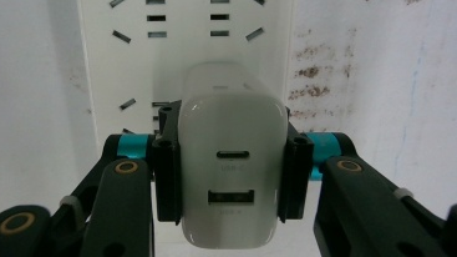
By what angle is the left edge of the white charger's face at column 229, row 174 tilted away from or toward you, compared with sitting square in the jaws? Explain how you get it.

Normal (right, down, forward): x=0.11, y=0.37, z=-0.92
Line between the fingertips: x=0.99, y=0.00, z=0.14
Result: away by 1 degree

